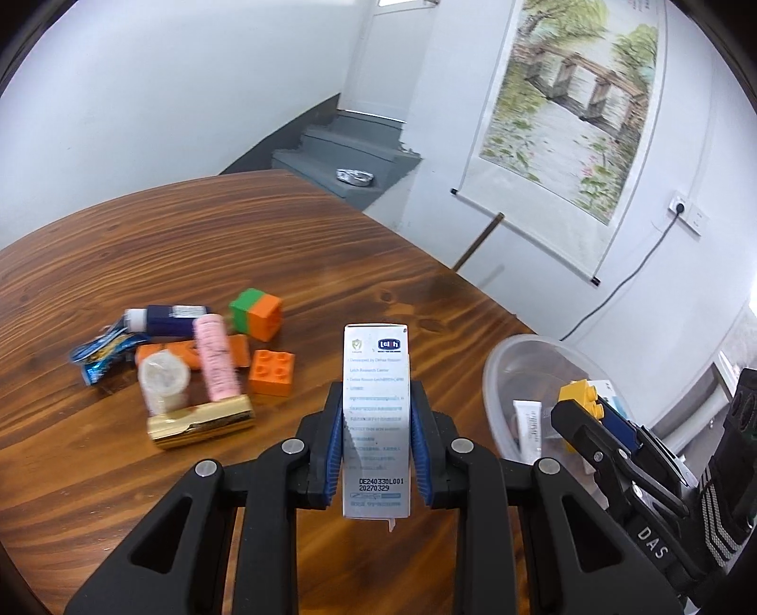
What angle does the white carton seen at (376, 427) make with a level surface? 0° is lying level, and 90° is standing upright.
31°
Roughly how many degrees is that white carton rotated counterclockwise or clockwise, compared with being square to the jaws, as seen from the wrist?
0°
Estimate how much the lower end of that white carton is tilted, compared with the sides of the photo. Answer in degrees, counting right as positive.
0
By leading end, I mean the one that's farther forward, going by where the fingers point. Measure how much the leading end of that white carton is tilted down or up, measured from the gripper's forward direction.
up by 57°
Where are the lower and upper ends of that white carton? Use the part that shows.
(375, 529) and (376, 324)
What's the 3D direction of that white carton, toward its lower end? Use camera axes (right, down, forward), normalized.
(0.00, 0.94, -0.33)
